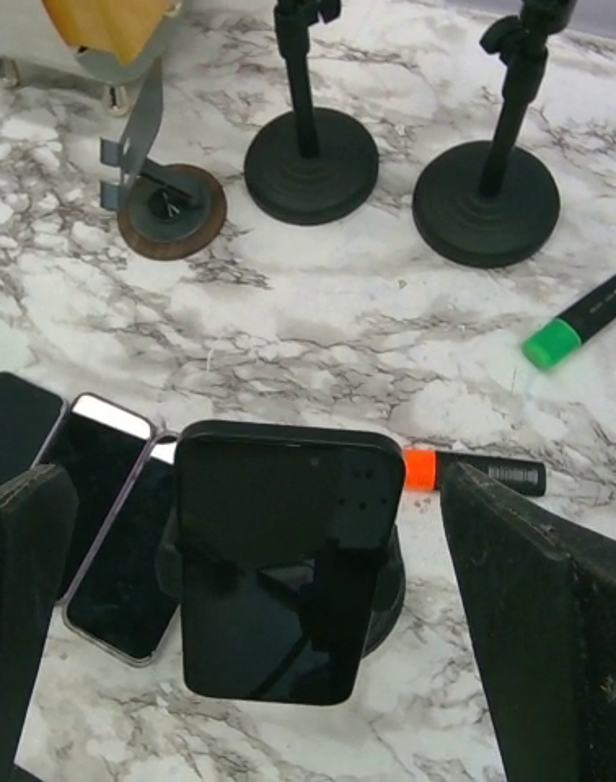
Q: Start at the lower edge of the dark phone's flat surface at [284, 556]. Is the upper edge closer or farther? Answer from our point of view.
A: closer
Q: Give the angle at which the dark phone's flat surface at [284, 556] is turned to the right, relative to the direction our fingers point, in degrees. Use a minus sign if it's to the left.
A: -2
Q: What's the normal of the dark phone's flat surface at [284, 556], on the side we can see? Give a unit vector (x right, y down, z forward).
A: (0.00, 0.57, -0.82)
